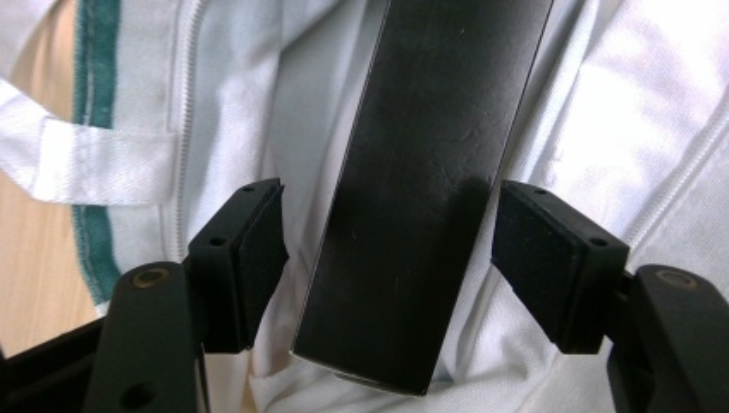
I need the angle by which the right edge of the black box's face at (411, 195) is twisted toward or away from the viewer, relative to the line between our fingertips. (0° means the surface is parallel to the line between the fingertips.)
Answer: 8° toward the viewer
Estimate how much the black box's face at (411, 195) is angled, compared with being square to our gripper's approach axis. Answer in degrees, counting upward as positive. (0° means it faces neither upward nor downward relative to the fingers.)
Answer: 12
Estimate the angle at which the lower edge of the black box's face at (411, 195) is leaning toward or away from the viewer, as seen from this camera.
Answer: 4° away from the viewer
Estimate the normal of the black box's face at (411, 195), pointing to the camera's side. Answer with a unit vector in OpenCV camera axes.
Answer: x=-0.13, y=0.09, z=-0.99
